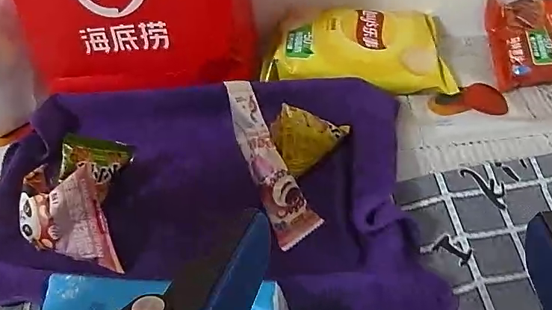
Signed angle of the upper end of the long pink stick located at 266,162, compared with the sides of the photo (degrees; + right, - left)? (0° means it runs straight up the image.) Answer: -24
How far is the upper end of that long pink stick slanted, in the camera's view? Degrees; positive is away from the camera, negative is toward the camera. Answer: -3
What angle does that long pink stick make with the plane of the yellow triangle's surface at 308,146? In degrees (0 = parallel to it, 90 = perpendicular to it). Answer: 26 deg
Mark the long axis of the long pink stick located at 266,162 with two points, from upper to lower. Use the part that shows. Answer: 231,81 and 304,242
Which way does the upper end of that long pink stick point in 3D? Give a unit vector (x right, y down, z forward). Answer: (-0.41, -0.91, -0.04)
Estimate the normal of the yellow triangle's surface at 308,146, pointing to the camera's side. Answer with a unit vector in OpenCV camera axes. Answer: (0.65, 0.21, -0.73)
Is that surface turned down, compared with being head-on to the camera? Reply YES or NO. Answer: YES
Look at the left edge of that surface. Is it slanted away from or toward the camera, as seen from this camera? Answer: Toward the camera
